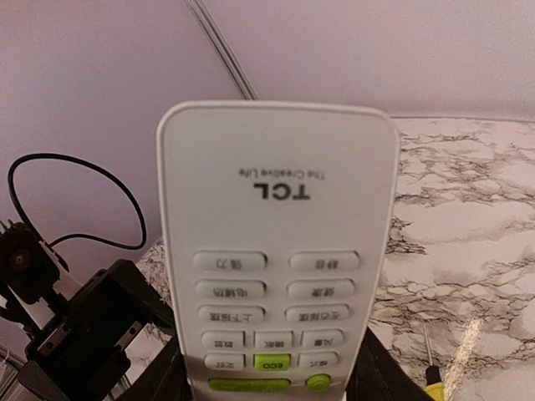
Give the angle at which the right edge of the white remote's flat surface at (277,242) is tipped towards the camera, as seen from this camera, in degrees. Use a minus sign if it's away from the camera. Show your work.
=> Normal (right, down, forward): (0.04, 0.25, -0.97)
Result: -5
